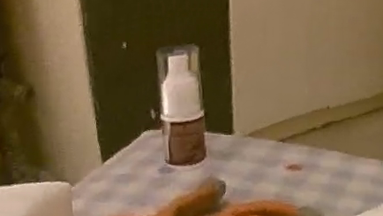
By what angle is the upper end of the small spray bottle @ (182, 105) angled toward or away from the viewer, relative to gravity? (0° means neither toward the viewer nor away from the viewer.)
Away by 8 degrees
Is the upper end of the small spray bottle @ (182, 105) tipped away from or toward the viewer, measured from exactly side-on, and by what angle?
Toward by 10 degrees
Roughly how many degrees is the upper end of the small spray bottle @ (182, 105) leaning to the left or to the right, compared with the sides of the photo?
Left by 4 degrees
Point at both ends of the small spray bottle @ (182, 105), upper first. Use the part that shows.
(177, 46) and (187, 165)
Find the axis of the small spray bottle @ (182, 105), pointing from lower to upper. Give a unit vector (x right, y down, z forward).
(-0.08, -0.98, -0.17)
